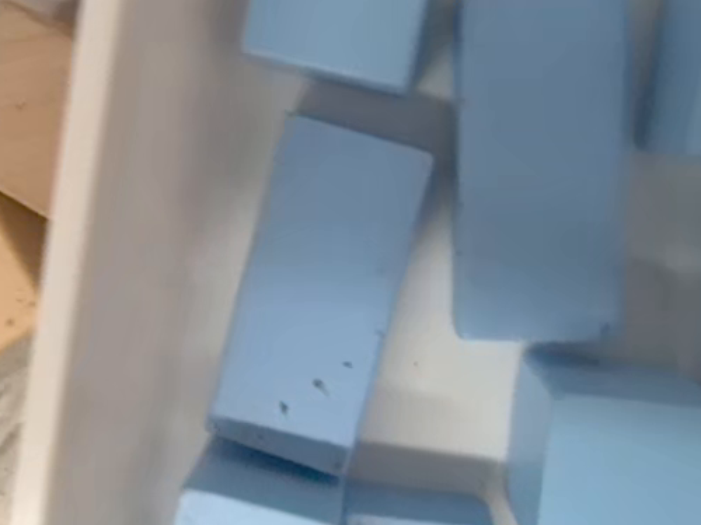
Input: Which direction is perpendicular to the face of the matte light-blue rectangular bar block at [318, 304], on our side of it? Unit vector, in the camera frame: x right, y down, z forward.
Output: x=-0.01, y=0.11, z=-0.99
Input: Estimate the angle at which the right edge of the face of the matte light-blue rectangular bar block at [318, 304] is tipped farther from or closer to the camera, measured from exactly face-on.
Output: closer by 3 deg
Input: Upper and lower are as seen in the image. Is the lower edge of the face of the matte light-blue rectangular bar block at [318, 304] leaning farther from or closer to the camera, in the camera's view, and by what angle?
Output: farther by 9 deg
